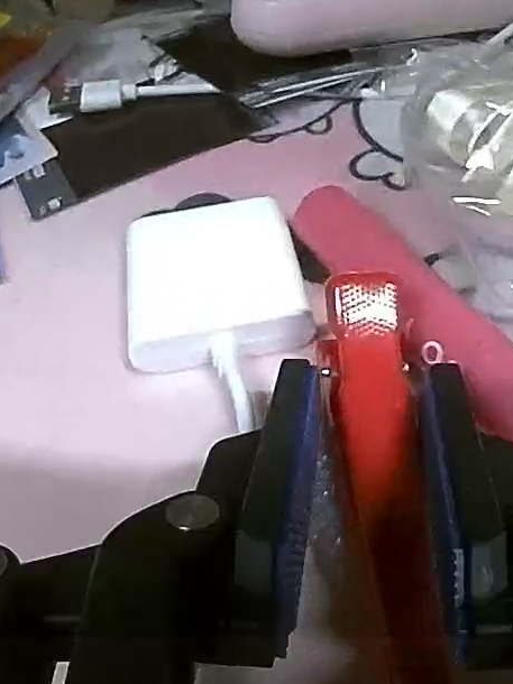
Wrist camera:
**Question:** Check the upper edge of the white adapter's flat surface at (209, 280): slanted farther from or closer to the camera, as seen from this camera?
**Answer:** Farther from the camera.

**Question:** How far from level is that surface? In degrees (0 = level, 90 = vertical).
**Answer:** 3 deg.

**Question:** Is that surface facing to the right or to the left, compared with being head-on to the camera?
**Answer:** To the left.

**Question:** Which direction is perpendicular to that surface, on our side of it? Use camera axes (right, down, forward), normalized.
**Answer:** x=-0.11, y=-0.58, z=-0.80

